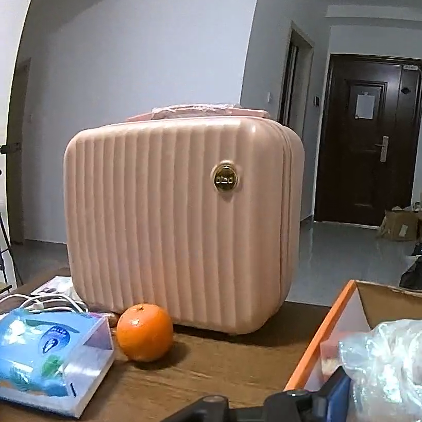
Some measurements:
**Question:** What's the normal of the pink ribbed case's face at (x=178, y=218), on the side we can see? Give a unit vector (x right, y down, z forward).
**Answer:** [-0.45, 0.15, -0.88]

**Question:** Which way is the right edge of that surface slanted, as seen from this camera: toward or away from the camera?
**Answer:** toward

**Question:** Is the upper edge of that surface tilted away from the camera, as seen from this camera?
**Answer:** nope

